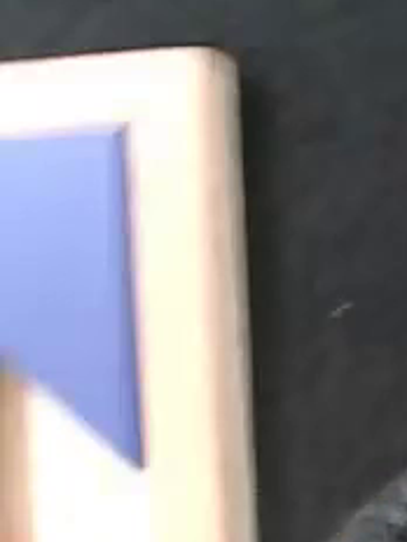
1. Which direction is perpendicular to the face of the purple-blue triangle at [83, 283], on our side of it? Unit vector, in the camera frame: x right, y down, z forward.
[-0.47, -0.02, -0.88]
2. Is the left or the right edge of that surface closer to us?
The right edge
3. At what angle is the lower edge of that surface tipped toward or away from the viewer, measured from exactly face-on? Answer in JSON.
{"direction": "toward", "degrees": 1}
